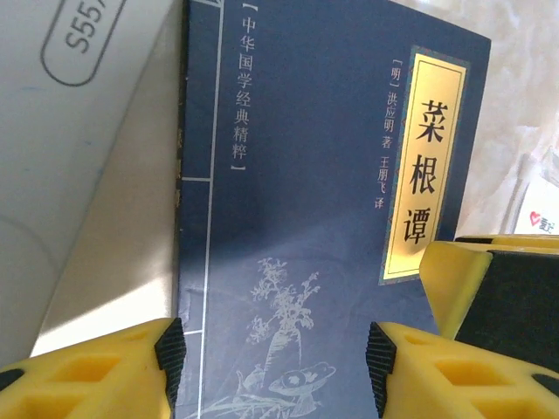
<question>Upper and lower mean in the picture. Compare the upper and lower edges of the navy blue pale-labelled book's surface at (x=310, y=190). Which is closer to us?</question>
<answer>upper</answer>
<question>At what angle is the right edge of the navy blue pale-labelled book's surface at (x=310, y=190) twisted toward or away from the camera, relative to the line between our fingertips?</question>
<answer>away by 26°</answer>
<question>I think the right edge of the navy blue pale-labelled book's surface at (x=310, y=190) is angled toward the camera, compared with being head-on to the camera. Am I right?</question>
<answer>no</answer>
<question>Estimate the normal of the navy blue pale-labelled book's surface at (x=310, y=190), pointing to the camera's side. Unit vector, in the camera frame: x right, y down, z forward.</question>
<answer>(0.45, 0.18, -0.87)</answer>
